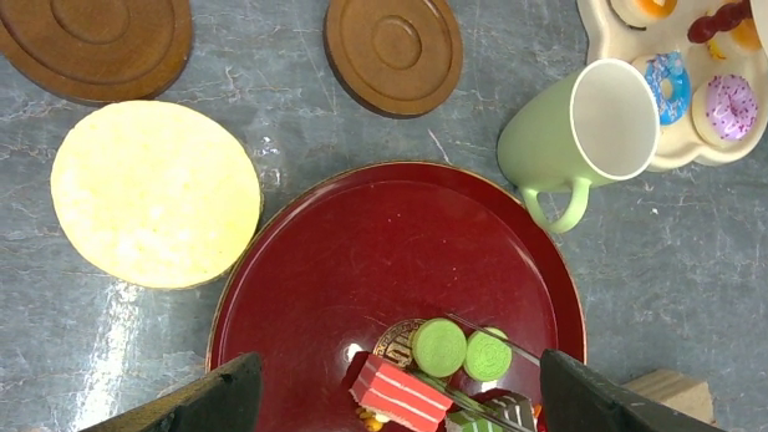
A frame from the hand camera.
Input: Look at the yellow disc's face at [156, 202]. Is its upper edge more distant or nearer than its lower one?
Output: More distant
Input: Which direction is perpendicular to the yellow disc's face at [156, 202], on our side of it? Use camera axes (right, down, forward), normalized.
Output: (0.36, -0.13, -0.92)
